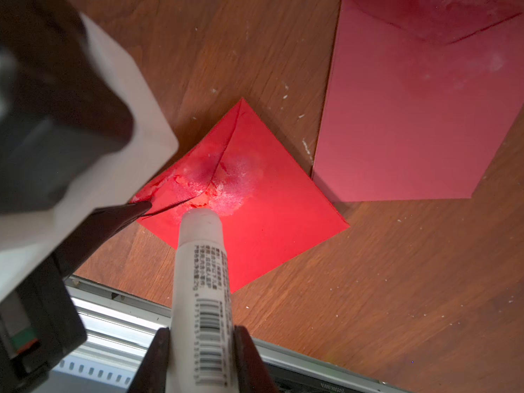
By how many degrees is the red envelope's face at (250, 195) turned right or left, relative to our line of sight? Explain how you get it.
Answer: Normal (right, down, forward): (0.16, 0.50, -0.85)
Result: 8° right
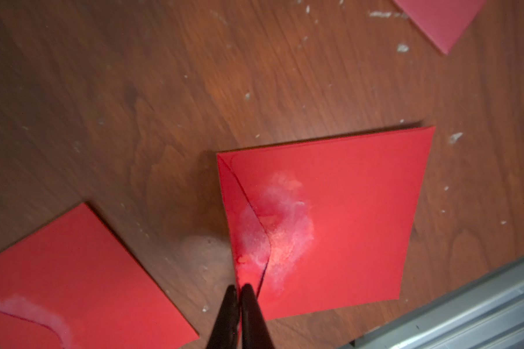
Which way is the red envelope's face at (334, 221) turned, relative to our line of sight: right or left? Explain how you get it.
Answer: Normal (right, down, forward): (0.19, 0.29, -0.94)
Result: right
